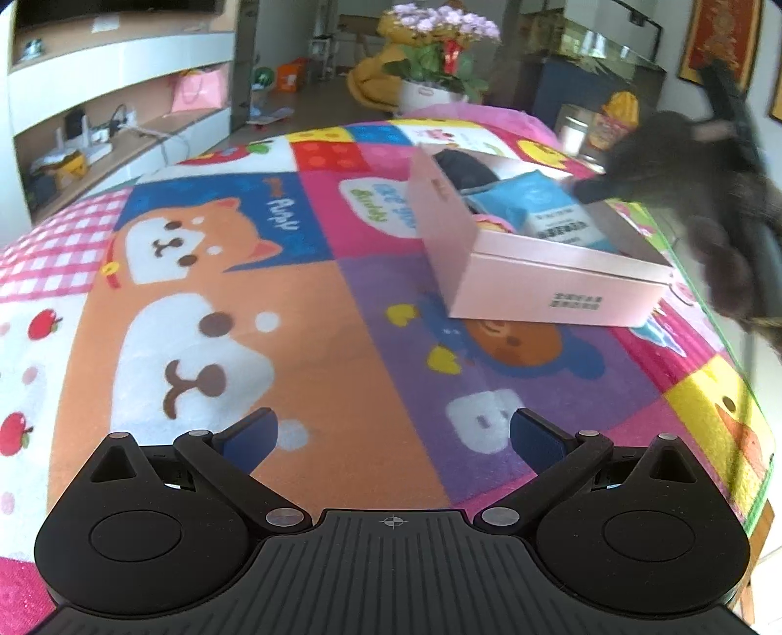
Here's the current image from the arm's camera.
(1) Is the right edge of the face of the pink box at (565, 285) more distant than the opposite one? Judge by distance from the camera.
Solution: Yes
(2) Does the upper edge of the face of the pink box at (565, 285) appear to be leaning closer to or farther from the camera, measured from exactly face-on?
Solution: Closer to the camera
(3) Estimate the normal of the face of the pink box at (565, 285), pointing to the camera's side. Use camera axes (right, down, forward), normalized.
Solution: x=0.16, y=0.66, z=-0.73
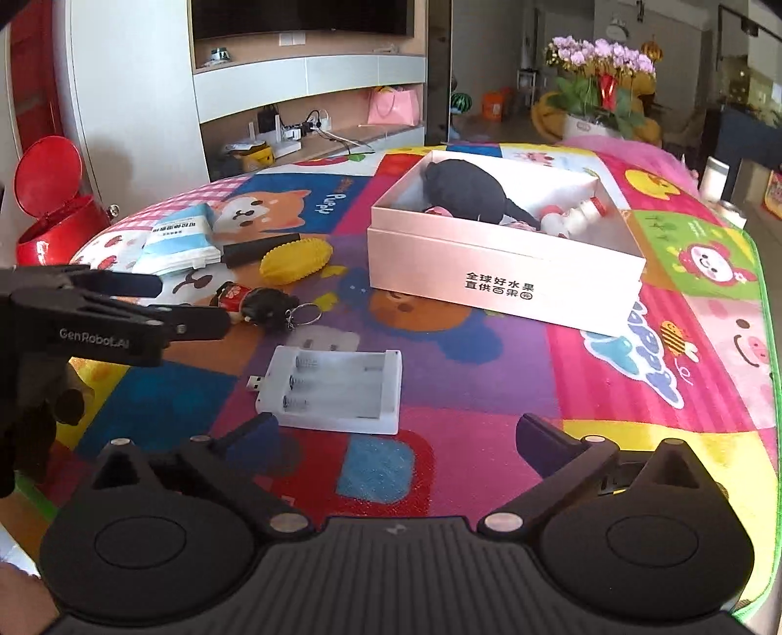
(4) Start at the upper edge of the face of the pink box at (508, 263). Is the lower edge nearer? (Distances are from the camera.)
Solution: No
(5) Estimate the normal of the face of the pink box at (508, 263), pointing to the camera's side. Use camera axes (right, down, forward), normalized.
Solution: x=-0.33, y=0.58, z=-0.75
